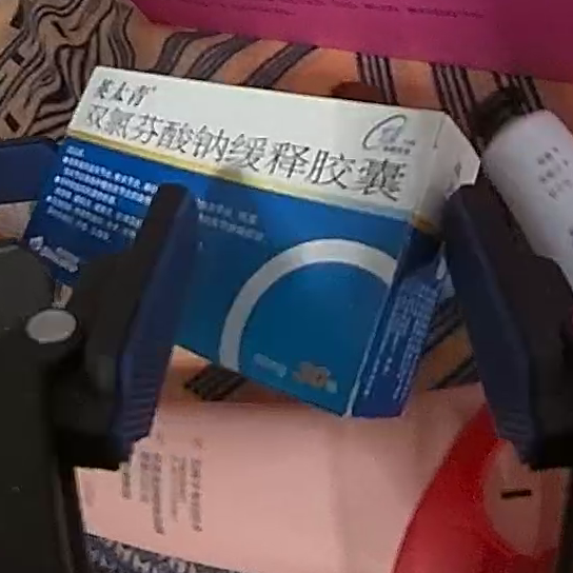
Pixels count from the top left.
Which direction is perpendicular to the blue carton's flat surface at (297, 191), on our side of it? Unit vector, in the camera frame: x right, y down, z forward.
[-0.53, -0.09, -0.84]
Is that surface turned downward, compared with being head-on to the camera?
No
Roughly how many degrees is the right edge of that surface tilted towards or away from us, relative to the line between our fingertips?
Towards by 30 degrees
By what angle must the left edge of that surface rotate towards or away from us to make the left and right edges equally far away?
Turn it towards us by 32 degrees
